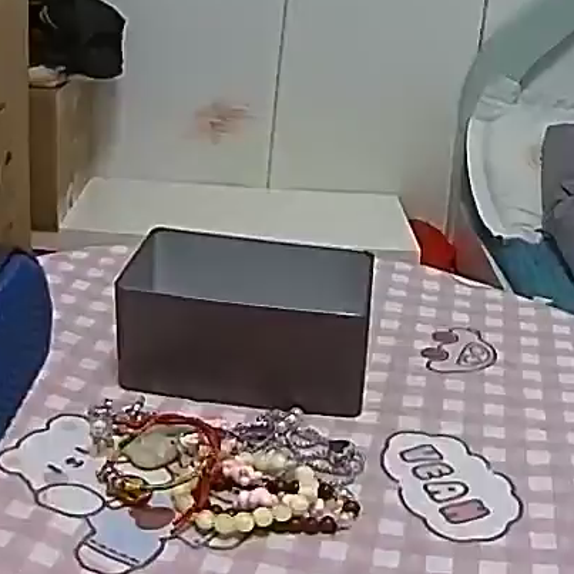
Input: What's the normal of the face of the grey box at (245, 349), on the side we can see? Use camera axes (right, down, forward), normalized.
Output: [-0.10, 0.40, -0.91]
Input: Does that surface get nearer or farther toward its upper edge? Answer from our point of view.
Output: Nearer.
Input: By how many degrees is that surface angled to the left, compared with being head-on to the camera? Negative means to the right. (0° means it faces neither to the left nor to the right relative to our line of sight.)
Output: 9
